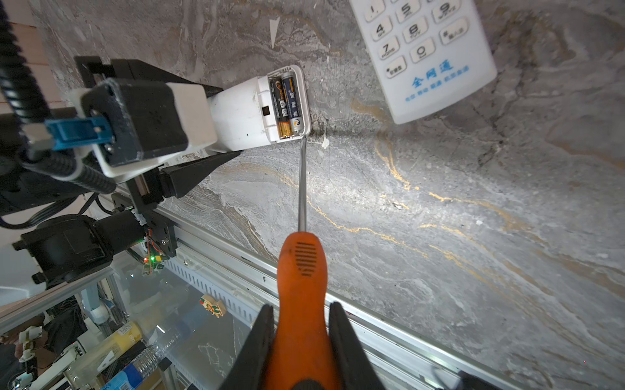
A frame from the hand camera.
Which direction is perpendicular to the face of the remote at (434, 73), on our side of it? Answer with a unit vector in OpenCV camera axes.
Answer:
[-0.45, 0.34, -0.82]
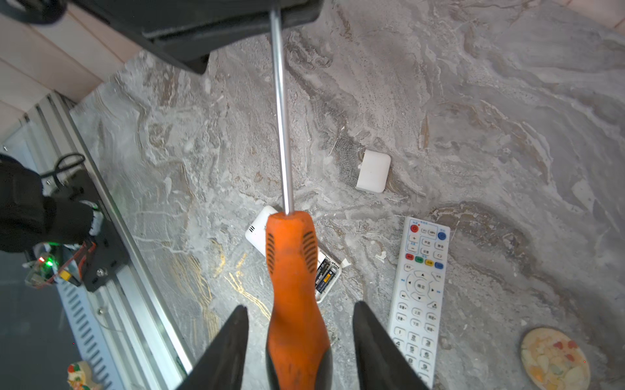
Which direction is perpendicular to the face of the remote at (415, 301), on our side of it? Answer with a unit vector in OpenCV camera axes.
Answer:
[-0.09, -0.30, -0.95]
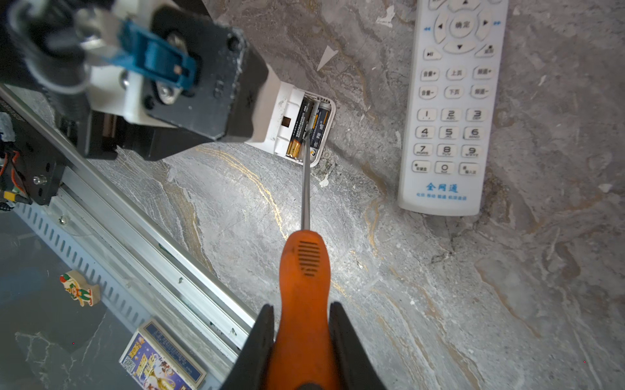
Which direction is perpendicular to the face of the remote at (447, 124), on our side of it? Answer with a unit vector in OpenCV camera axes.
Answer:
[-0.19, 0.11, -0.98]
